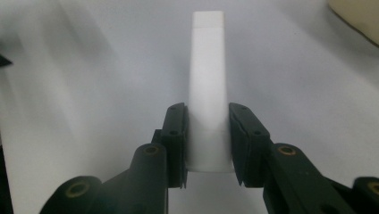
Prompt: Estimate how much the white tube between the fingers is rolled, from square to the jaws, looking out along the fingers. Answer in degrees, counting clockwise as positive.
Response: 0

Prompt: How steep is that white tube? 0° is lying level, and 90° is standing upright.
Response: 6°

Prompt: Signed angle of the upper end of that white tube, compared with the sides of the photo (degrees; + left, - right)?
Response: 1

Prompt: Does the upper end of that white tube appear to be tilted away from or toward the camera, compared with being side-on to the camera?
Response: away

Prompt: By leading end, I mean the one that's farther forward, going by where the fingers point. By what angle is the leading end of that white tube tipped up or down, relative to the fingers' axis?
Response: up by 59°

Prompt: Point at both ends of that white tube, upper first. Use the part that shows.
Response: (206, 11) and (209, 171)

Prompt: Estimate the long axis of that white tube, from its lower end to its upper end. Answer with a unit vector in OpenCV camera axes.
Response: x=0.00, y=-0.98, z=0.22

